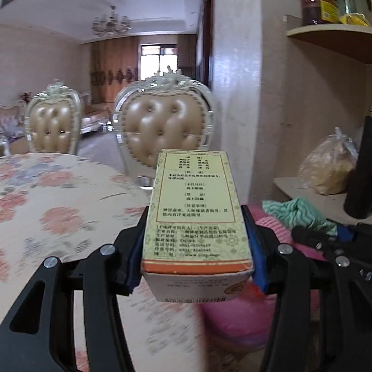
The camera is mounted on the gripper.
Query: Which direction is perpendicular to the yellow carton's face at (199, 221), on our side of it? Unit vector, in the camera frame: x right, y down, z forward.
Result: (0.03, -0.75, -0.66)
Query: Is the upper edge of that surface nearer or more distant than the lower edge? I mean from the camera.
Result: More distant.
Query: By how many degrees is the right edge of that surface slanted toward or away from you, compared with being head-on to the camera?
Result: 5° away.
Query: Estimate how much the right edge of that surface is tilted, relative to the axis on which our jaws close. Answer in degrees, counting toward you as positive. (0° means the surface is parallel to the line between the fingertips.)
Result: -3
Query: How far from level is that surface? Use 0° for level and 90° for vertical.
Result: 14°.
